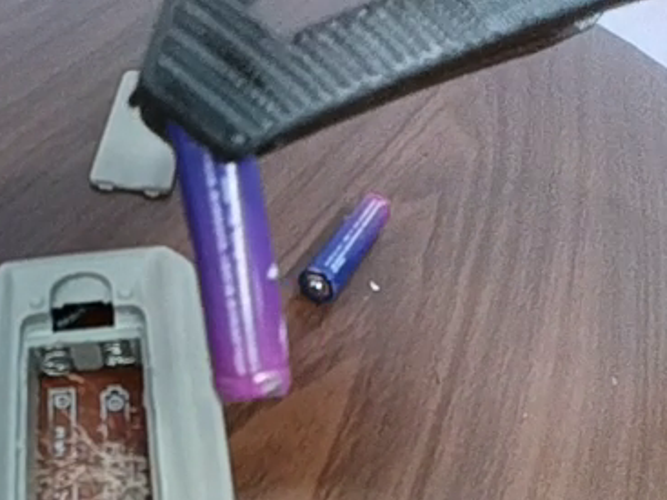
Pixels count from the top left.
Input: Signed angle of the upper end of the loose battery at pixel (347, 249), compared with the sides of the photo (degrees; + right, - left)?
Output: 38
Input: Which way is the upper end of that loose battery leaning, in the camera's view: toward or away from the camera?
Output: away
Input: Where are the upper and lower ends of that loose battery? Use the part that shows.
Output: (386, 198) and (309, 299)
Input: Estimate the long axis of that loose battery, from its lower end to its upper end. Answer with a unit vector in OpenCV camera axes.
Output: x=0.43, y=-0.54, z=0.72
